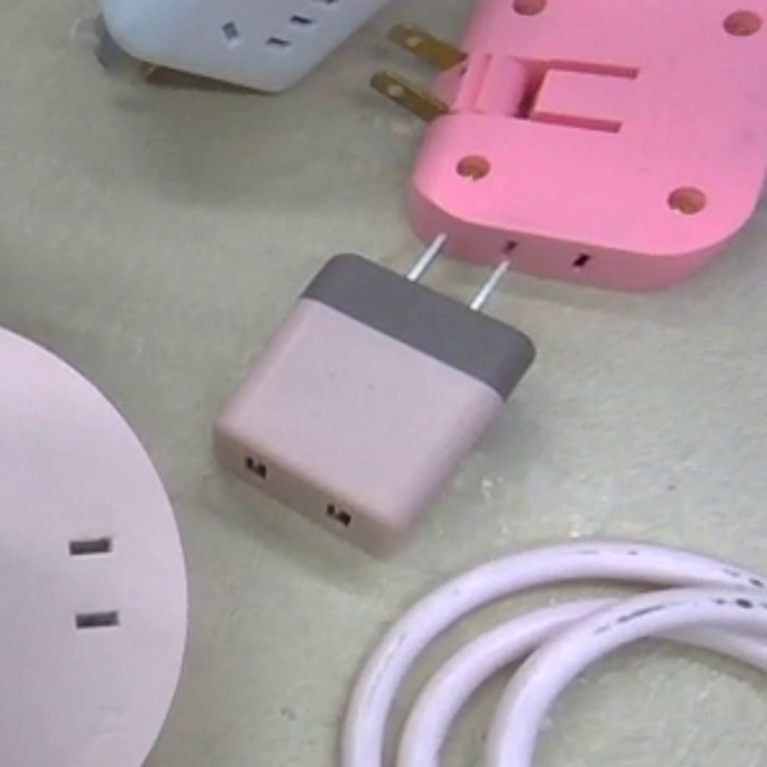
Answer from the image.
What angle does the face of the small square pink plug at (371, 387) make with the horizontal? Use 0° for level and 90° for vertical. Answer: 3 degrees
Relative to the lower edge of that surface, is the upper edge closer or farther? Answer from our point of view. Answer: farther
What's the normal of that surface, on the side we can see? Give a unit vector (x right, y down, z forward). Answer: [0.08, -0.35, -0.93]
